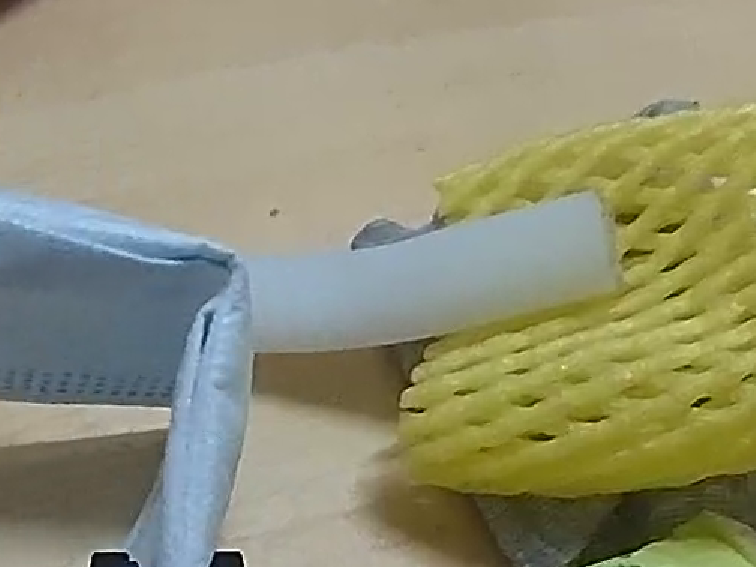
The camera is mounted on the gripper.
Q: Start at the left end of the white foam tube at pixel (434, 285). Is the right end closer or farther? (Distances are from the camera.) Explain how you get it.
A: Ends: right (619, 247); left (248, 323)
Axis, left to right (right, down, forward): [0.94, -0.20, -0.28]
Result: closer
